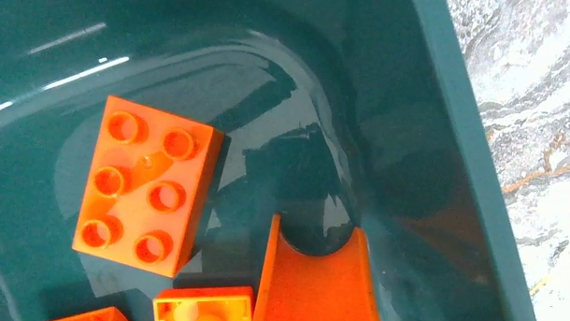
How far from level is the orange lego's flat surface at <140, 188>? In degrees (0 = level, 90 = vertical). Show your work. Normal (right, down, forward): [0.02, -0.02, -1.00]
Up: [0.02, -0.03, -1.00]
Result: 1 deg.
